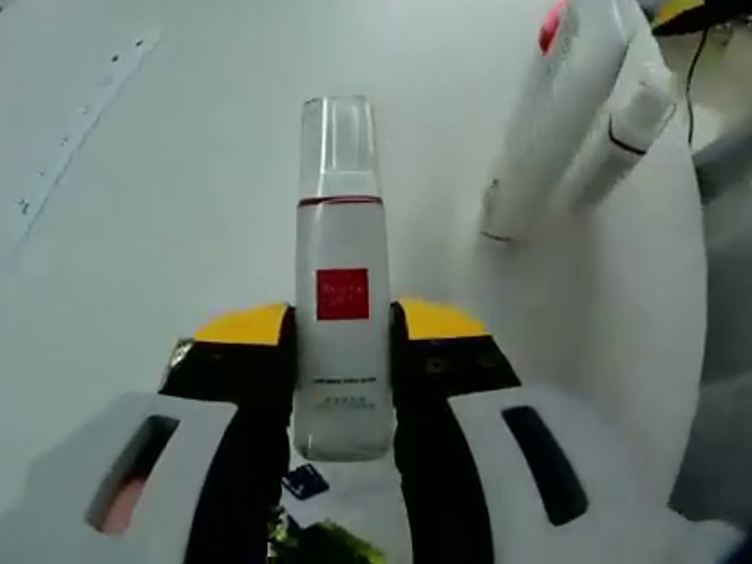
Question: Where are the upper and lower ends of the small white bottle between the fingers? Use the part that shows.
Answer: (333, 98) and (346, 460)

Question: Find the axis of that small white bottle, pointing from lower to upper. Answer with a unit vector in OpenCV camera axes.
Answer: (-0.07, -0.98, 0.17)

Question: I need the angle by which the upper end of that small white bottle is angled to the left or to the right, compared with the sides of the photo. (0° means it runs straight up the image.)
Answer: to the left by 2 degrees

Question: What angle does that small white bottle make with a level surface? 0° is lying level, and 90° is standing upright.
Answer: 4 degrees

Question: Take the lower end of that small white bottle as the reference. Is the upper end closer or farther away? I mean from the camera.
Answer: farther away

